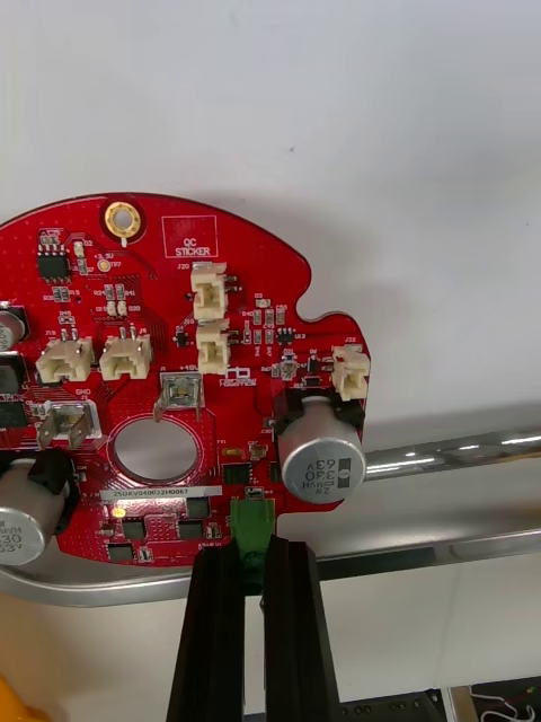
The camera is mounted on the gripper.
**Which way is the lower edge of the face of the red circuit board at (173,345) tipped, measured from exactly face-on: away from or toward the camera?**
away

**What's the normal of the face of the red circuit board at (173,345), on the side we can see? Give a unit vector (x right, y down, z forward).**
(0.12, 0.43, -0.90)

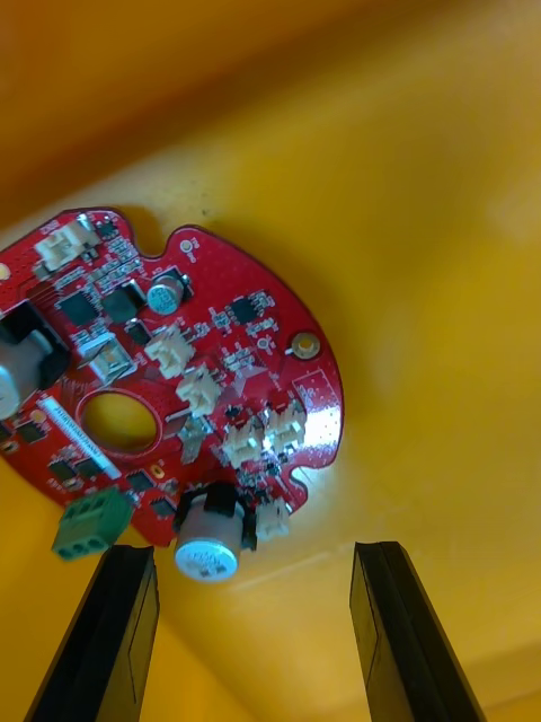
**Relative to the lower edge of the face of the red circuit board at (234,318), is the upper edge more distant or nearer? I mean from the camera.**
nearer

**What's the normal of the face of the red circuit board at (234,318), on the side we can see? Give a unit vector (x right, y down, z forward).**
(-0.05, 0.51, -0.86)

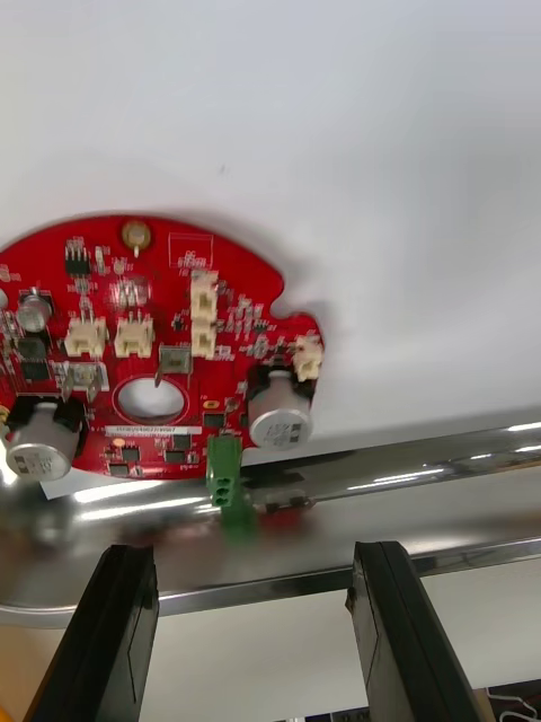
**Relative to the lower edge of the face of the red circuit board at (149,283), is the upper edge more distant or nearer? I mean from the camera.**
nearer

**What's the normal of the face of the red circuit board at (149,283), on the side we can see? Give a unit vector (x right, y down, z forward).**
(0.09, 0.65, -0.75)

